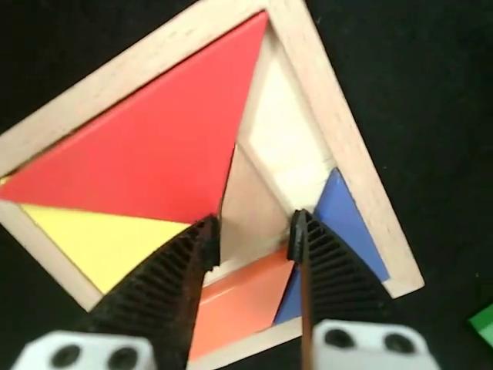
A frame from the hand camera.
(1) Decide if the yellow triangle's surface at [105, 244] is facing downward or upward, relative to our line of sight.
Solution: Down
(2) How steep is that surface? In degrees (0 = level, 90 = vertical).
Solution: 1°
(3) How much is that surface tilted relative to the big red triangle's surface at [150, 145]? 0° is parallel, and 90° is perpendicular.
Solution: 4°
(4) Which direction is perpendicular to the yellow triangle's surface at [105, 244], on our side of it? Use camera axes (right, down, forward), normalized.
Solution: [0.03, 0.44, -0.90]
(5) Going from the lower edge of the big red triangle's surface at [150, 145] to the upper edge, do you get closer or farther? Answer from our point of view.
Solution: Closer
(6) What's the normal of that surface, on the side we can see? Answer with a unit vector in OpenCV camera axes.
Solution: [0.08, 0.48, -0.87]
